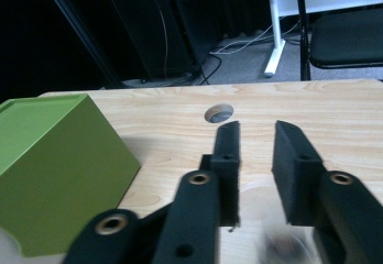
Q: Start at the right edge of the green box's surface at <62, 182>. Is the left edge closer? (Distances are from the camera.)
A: yes
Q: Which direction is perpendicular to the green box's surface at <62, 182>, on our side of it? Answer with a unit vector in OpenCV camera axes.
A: (0.89, -0.02, -0.45)
